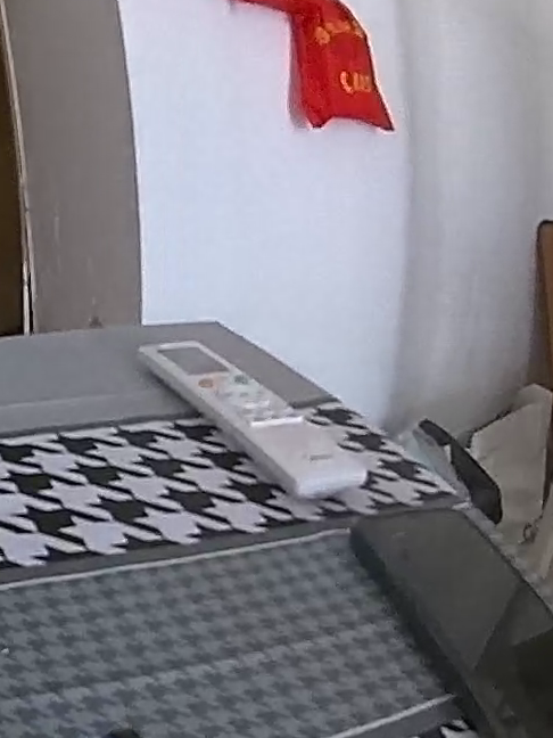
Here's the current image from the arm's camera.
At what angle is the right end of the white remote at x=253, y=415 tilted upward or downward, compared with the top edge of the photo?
down by 39°

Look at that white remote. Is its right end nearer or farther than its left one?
nearer

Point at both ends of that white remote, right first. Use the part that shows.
x=352, y=502 and x=148, y=335

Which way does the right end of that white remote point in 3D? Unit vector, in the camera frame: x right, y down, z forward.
[0.57, 0.34, -0.75]

